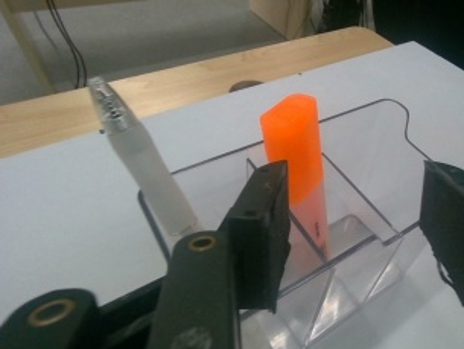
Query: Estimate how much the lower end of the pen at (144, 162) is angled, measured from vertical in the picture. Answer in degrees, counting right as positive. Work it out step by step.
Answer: Ends: lower (188, 235); upper (93, 79)
Result: 31
